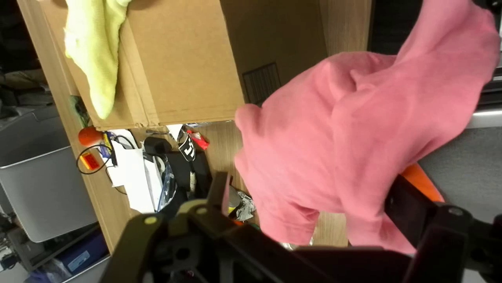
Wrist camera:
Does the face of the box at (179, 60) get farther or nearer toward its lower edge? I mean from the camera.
Farther.
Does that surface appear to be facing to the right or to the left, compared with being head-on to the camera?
To the left.
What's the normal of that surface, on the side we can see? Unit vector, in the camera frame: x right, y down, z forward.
[-0.55, 0.38, -0.75]
